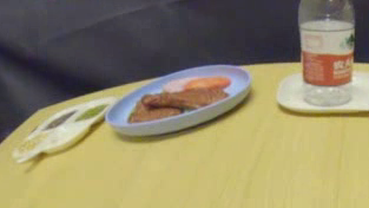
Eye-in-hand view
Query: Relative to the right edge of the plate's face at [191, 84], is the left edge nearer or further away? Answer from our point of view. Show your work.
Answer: Normal (right, down, forward): [-0.23, -0.90, -0.37]
Result: Further away.
